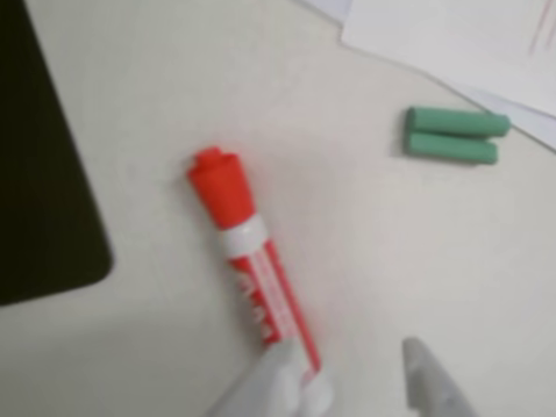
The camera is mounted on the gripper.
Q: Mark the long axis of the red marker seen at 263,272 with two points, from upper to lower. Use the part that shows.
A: 199,152 and 333,405
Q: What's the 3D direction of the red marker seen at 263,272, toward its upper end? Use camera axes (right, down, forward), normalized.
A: (-0.41, -0.83, -0.37)
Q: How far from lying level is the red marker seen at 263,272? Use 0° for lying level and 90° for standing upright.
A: 2°
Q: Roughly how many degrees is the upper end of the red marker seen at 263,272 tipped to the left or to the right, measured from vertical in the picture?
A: 28° to the left
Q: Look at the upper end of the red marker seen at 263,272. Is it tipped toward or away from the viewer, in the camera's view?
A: toward the viewer
